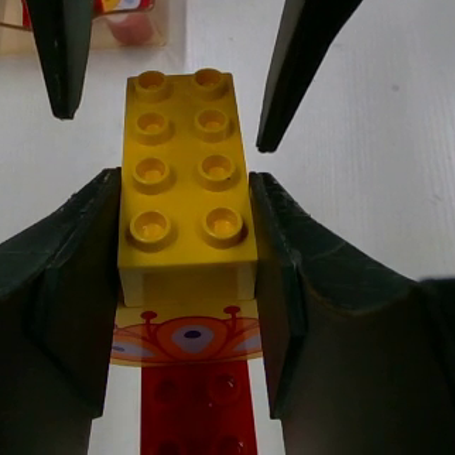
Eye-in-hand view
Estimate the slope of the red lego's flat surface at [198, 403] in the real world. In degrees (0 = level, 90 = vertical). 22°
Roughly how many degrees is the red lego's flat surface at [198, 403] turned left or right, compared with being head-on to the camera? left by 2°
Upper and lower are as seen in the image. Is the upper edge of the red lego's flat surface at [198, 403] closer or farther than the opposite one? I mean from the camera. farther
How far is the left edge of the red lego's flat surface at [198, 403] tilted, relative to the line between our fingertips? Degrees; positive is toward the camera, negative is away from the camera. -1
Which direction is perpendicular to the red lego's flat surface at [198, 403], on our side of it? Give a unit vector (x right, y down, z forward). x=0.00, y=-0.50, z=-0.86
